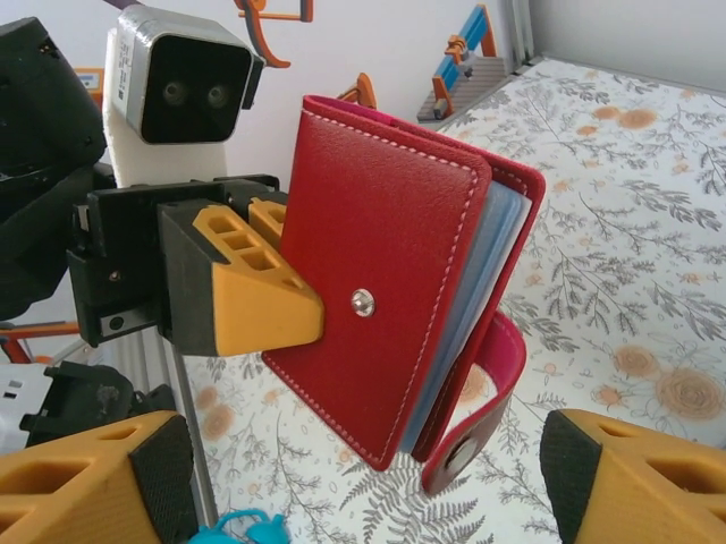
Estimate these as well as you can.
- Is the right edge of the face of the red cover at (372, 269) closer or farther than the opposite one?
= closer
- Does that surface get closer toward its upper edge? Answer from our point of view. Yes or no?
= yes
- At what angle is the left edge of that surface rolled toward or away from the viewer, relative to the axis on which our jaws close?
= 41 deg away
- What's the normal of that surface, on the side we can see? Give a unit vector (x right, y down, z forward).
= x=-0.66, y=0.20, z=-0.72
